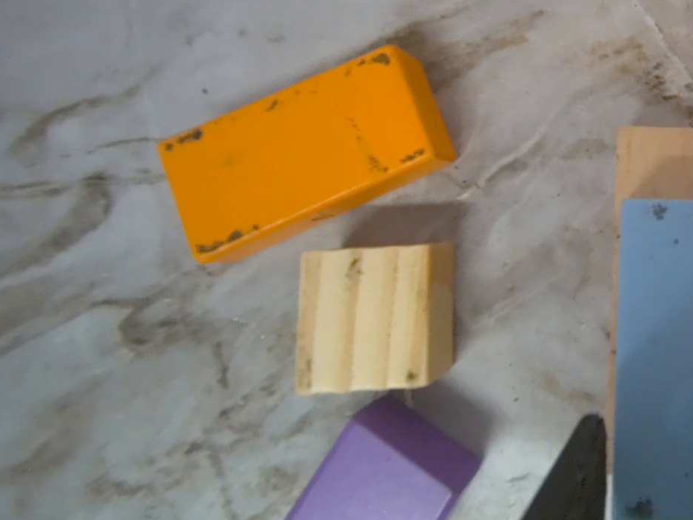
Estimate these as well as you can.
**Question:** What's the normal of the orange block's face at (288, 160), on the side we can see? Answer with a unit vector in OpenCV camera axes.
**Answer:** (-0.52, 0.06, -0.85)

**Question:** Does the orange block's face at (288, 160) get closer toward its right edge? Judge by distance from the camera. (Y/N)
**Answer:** Y

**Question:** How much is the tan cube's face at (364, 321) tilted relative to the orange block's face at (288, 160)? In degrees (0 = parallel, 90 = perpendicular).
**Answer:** 1 deg

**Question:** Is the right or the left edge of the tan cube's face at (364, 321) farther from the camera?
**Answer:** Left

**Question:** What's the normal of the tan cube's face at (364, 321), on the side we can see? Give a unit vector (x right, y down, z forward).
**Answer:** (-0.53, 0.05, -0.85)

